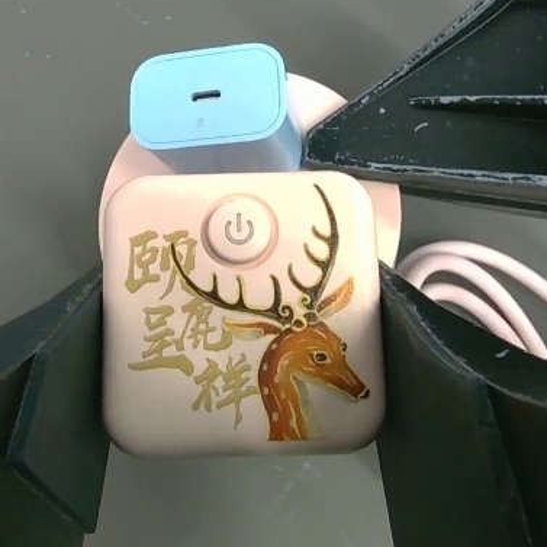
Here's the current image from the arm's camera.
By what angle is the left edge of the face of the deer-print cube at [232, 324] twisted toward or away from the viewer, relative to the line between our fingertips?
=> 0 deg
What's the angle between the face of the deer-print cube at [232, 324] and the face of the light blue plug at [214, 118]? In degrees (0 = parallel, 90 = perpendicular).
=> 12 deg
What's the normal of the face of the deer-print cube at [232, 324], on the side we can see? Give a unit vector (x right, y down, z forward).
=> [0.03, -0.13, -0.99]
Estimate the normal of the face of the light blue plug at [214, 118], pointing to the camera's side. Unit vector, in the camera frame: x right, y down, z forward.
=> [-0.17, -0.20, -0.96]
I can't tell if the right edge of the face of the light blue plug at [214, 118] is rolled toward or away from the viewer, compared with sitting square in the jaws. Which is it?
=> toward the viewer
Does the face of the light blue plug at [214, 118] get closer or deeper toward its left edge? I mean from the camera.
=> deeper
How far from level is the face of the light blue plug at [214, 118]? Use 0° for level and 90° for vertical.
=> 29 deg
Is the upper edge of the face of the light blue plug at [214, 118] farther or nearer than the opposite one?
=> farther
